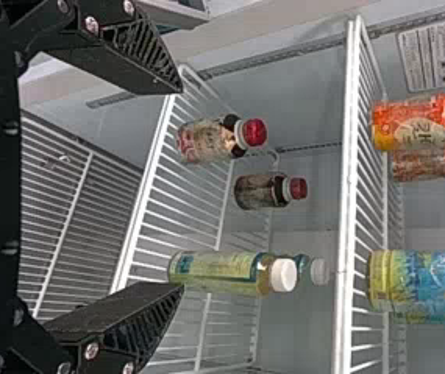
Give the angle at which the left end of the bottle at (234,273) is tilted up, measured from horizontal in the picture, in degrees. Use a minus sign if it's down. 3
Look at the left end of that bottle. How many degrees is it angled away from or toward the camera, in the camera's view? Away from the camera by 34 degrees.
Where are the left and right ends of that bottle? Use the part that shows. (168,270) and (297,277)
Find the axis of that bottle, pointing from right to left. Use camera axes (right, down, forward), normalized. x=-0.82, y=0.05, z=0.57
